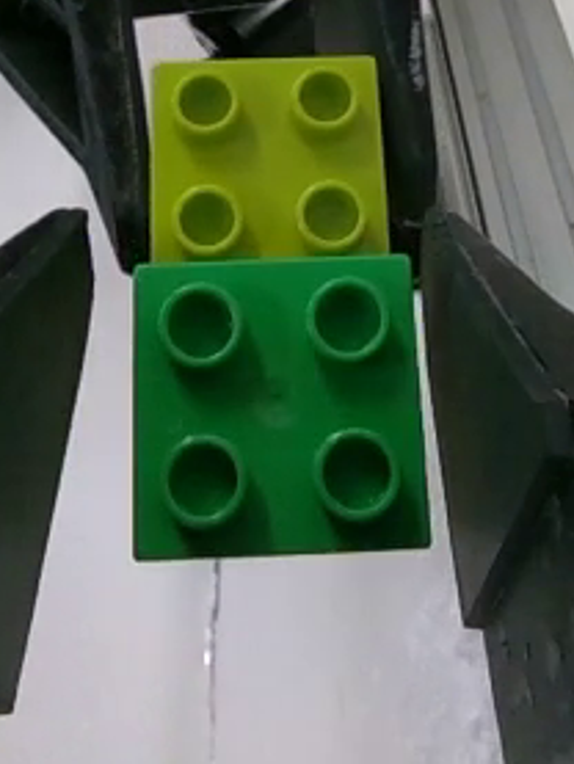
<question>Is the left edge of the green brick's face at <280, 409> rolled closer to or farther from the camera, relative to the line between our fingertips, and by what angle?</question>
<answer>2° closer</answer>
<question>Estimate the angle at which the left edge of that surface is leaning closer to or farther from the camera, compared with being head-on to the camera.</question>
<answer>1° closer</answer>
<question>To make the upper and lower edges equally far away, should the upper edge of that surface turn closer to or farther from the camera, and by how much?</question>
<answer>Turn it 6° closer to the camera</answer>
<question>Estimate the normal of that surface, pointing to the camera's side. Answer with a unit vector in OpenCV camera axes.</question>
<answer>[0.01, -0.12, -0.99]</answer>
